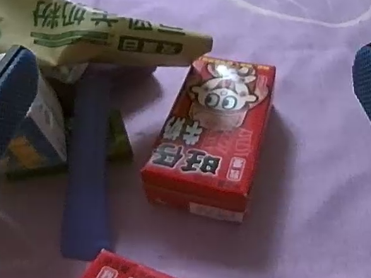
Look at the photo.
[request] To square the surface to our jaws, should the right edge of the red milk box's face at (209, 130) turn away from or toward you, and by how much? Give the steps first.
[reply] Normal (right, down, forward): (0.01, -0.54, -0.84)
Line between the fingertips: (1.00, 0.00, -0.01)
Result: Turn it 1 degree toward me.
